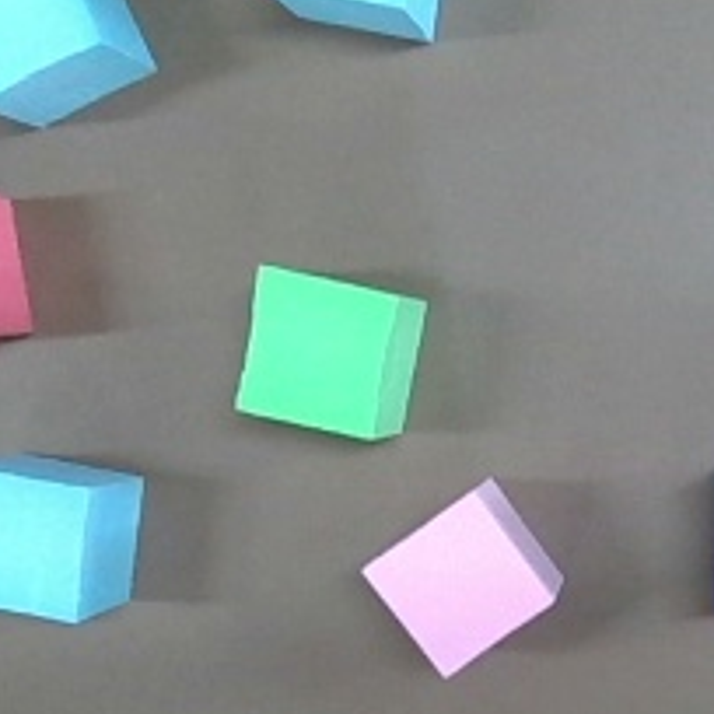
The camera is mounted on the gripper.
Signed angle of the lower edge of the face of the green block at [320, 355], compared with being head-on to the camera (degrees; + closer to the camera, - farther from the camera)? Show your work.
Normal (right, down, forward): (-0.26, 0.00, -0.97)
Result: 0
